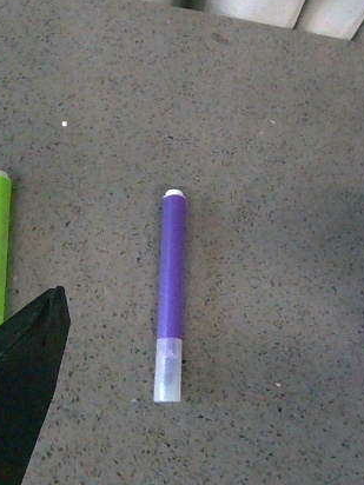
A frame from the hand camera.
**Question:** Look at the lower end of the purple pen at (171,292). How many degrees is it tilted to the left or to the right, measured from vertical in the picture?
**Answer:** 1° left

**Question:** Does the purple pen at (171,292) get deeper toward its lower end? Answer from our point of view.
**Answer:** nope

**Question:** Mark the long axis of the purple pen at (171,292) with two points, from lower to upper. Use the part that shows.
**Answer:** (168,402) and (173,189)

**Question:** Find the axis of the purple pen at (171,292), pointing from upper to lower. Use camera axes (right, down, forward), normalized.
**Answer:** [-0.01, 0.93, -0.37]

